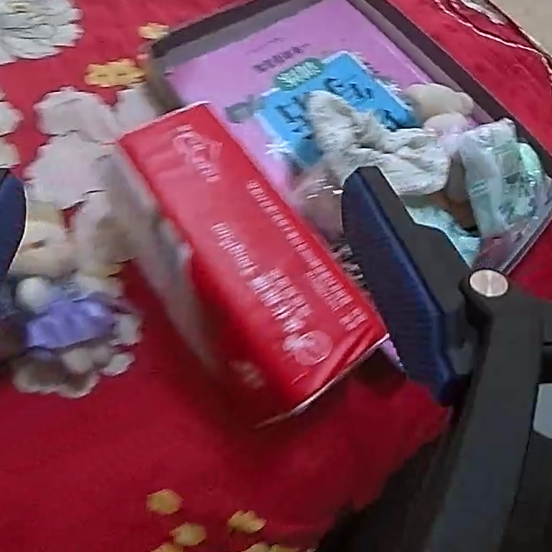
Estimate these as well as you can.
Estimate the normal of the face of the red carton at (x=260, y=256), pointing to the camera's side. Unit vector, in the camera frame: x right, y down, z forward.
[0.26, -0.34, -0.90]
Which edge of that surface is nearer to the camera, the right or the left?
Left
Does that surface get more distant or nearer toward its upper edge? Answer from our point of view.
More distant
